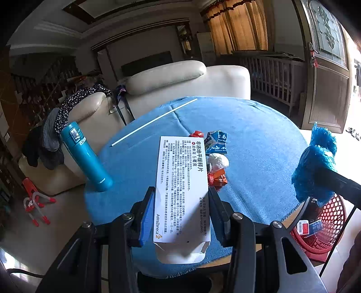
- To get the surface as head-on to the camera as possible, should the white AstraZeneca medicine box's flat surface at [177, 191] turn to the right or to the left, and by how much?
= Turn it left by 2°
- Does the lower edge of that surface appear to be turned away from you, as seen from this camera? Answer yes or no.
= No
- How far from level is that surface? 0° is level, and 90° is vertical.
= 24°
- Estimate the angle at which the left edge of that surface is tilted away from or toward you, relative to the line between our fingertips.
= Toward by 2°
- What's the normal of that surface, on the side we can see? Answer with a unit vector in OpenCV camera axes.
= [0.05, -0.59, -0.81]
